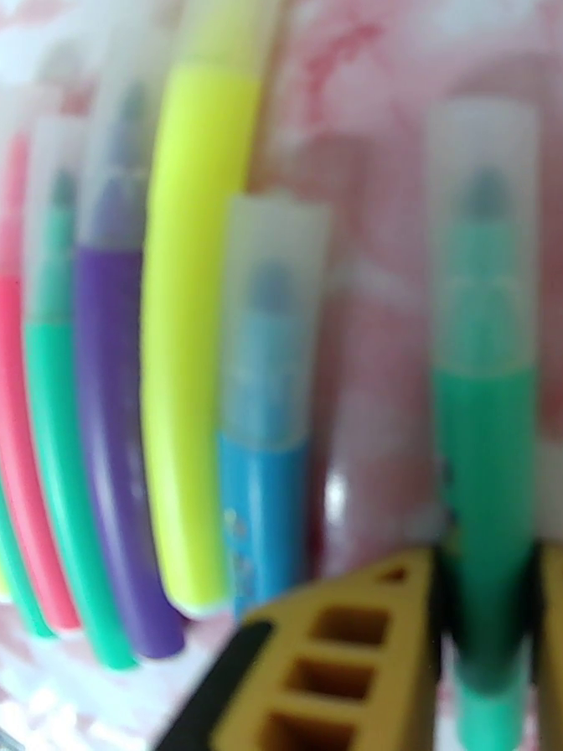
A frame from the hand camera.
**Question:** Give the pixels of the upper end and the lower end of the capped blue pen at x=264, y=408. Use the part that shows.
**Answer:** x=284, y=192 and x=268, y=619

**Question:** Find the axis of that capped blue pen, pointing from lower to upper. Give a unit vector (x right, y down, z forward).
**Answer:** [0.08, -0.97, -0.25]

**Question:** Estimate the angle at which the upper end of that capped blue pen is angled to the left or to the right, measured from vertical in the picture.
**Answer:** 2° right

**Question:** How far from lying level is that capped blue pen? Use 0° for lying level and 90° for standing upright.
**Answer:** 6°

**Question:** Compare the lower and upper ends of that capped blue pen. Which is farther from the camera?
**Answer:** Lower

